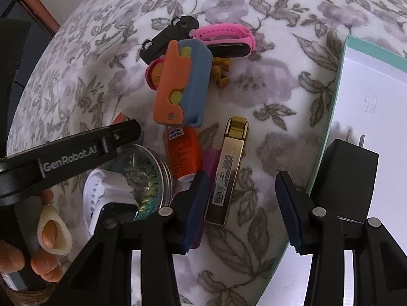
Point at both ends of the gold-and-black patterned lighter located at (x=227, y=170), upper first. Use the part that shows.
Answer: (x=240, y=117) and (x=214, y=224)
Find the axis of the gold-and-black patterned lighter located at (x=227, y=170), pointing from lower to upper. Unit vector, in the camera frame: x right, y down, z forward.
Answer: [0.26, -0.96, 0.08]
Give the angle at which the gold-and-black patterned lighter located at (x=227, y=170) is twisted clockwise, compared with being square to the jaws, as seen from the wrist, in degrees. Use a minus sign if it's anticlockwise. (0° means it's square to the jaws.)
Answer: 15
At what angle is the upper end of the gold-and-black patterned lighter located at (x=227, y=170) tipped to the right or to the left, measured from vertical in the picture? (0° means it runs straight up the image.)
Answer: Right by 14 deg.
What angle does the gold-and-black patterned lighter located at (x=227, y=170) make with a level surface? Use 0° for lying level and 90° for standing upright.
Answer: 1 deg.
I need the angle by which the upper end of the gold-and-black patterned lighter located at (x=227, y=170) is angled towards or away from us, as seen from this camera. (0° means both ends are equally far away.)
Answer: Away by 1 deg.
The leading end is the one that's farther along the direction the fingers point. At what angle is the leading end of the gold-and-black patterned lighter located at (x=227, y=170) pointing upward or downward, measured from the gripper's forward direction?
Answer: Up by 59 deg.
